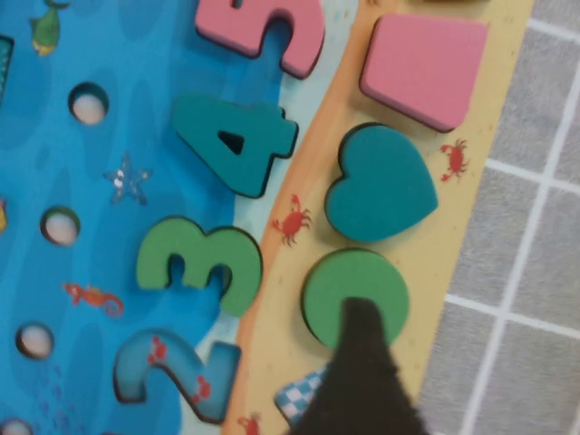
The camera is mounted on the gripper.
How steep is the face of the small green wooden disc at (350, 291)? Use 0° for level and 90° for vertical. 1°
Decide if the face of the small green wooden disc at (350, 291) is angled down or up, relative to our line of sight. Down
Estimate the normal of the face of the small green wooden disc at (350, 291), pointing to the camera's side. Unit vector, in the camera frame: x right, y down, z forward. (0.06, 0.11, -0.99)
